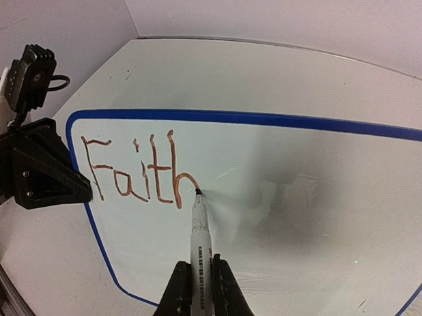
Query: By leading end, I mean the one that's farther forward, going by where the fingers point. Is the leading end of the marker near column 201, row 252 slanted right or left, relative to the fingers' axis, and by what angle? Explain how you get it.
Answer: Ends: upper column 198, row 189; lower column 203, row 315
Axis, lower to upper (right, down, forward): (-0.06, -0.36, 0.93)
Fingers: (-0.04, -0.47, 0.88)
Result: left by 1 degree
